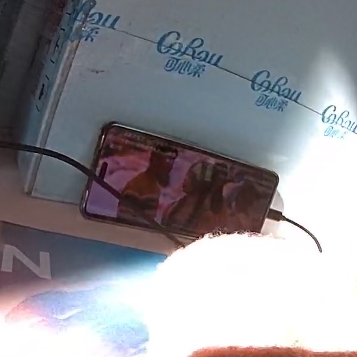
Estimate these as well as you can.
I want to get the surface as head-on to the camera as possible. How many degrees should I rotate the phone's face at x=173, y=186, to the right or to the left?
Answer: turn it 22 deg to the left
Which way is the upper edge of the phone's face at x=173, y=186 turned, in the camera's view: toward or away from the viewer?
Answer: toward the viewer
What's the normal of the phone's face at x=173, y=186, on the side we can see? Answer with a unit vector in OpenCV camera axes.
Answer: x=0.38, y=0.20, z=-0.90
